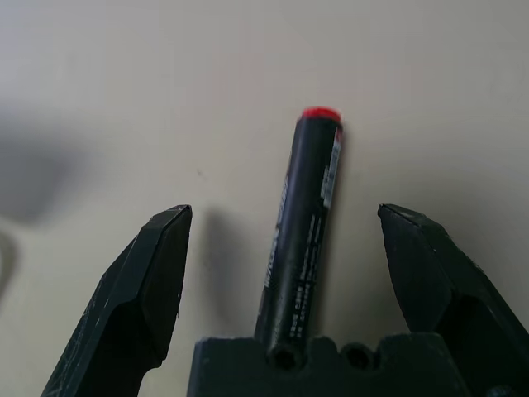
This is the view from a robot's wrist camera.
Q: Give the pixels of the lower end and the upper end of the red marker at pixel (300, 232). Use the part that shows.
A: (276, 365) and (322, 106)
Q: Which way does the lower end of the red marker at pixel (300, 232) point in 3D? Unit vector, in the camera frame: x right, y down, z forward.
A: x=-0.20, y=0.96, z=-0.20
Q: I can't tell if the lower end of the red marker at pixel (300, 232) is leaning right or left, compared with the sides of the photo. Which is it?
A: Left
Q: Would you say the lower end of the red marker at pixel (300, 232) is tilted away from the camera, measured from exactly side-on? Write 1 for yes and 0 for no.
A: 0
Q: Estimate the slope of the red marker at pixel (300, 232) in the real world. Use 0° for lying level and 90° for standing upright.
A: 1°
